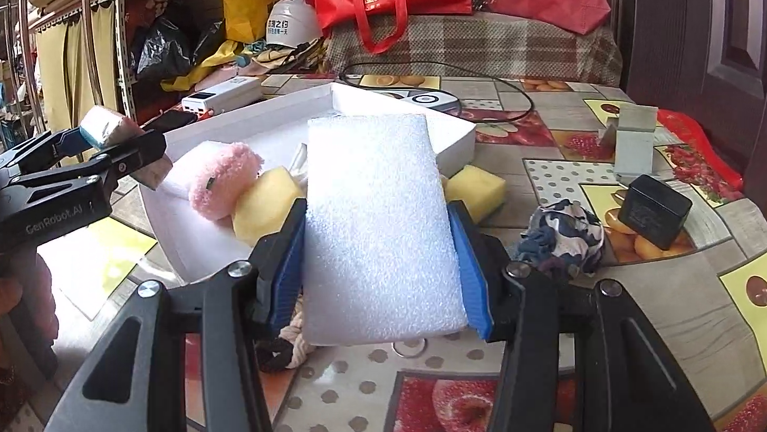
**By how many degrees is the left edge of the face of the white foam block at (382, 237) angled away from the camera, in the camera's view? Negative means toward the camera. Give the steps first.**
Normal (right, down, forward): [0.00, -0.40, -0.92]
Result: 0

